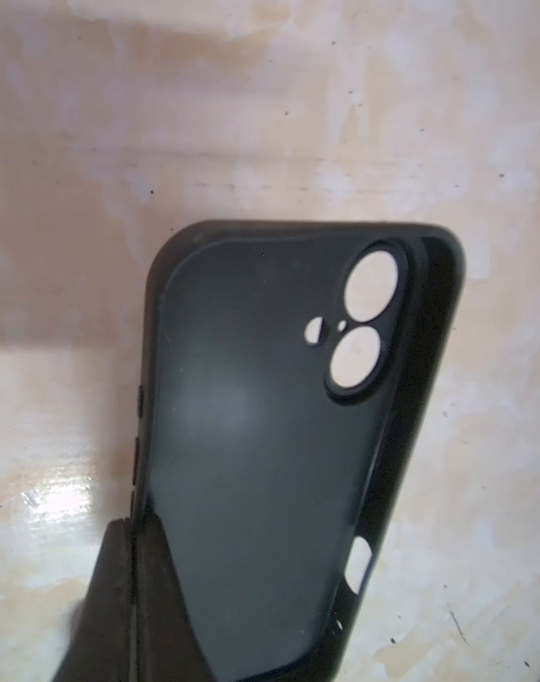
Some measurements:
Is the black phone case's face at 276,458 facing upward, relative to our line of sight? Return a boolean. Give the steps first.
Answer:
Normal (right, down, forward): [0.53, 0.36, -0.77]
Result: false
